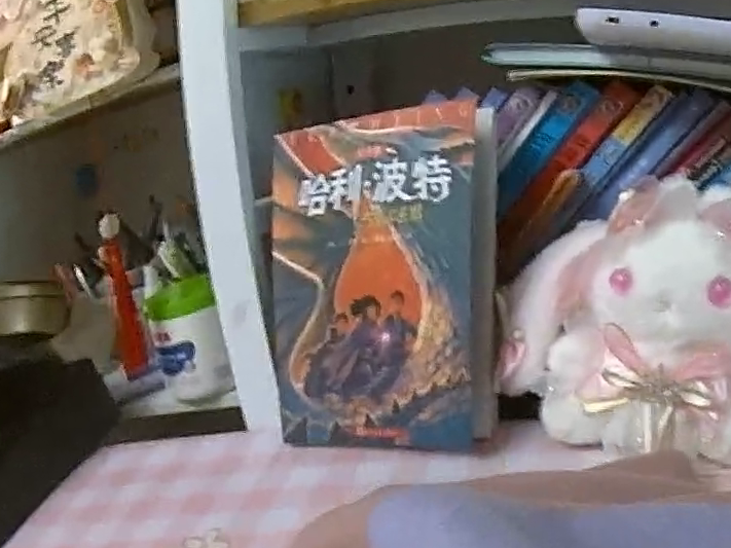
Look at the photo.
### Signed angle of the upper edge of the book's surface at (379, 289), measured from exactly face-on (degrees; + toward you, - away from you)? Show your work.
Normal (right, down, forward): x=-0.57, y=0.03, z=-0.82
Result: 3

